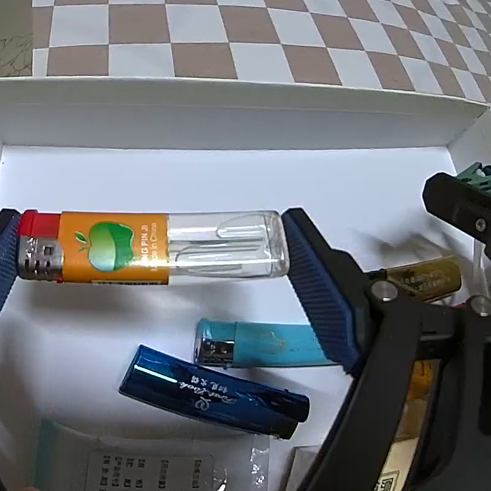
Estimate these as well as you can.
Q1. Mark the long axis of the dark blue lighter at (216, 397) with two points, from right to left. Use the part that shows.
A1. (306, 418) and (129, 366)

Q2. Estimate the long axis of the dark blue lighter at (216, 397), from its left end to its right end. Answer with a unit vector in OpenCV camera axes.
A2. [0.90, 0.37, 0.21]

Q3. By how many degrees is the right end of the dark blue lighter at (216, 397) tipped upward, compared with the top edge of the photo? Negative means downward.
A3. -16

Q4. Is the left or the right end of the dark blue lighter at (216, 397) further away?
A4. the right end

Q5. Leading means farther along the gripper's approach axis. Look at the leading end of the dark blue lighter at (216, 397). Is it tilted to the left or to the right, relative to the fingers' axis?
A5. left

